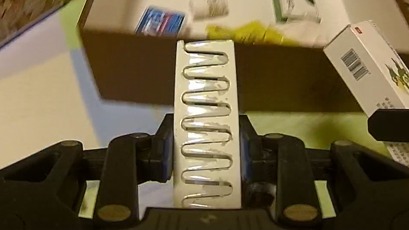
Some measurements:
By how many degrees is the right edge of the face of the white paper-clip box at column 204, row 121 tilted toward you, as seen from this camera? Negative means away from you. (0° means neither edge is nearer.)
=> 0
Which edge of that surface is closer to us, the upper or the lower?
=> Lower
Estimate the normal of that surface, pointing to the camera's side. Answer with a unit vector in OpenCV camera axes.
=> [0.01, -0.23, -0.97]
